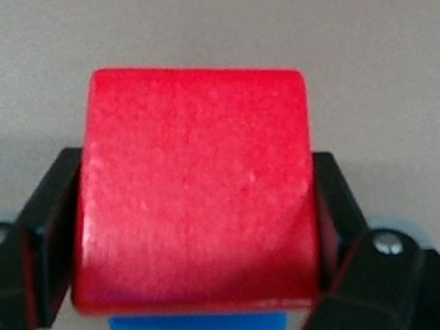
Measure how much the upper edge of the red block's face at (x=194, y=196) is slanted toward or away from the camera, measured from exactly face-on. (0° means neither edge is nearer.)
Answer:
7 degrees away
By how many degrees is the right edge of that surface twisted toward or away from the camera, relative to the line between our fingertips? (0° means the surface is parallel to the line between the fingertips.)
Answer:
5 degrees away
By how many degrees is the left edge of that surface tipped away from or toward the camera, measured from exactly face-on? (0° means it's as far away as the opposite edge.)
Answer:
1 degree toward
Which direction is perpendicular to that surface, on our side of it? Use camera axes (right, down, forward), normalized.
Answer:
[0.05, -0.16, -0.99]
